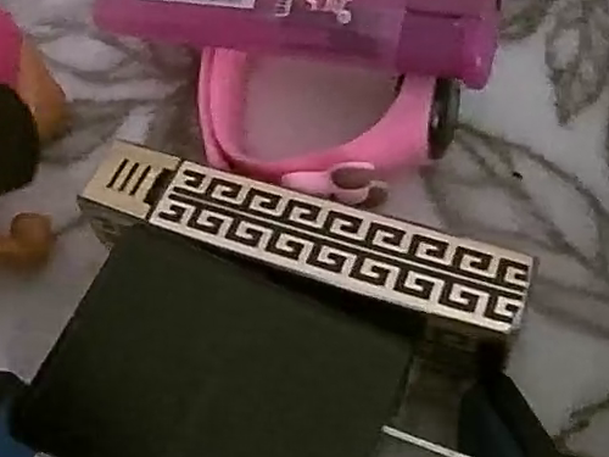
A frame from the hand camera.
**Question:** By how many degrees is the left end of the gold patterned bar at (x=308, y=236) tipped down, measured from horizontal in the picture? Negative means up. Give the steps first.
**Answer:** Ends: left (x=88, y=165); right (x=527, y=305)
Result: -18

